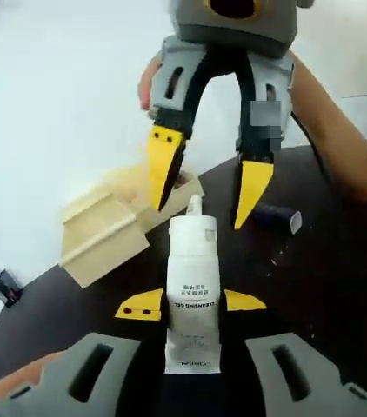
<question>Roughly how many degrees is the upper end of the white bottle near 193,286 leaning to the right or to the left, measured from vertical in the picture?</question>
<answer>0°</answer>
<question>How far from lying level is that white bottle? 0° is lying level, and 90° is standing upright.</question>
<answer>47°</answer>
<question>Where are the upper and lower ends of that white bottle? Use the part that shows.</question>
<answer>192,195 and 192,375</answer>
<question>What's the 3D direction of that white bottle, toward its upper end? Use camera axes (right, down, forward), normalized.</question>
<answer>[0.00, -0.96, 0.28]</answer>
